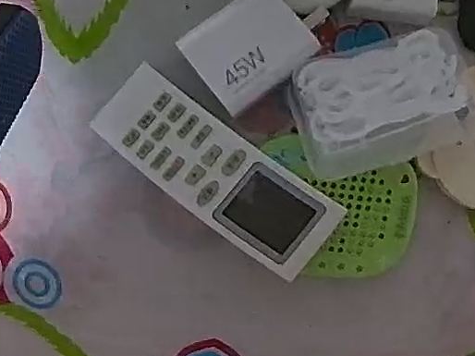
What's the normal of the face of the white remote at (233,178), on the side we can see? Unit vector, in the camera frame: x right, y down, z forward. (-0.07, -0.02, -1.00)
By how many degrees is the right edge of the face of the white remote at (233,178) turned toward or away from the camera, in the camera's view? 4 degrees toward.
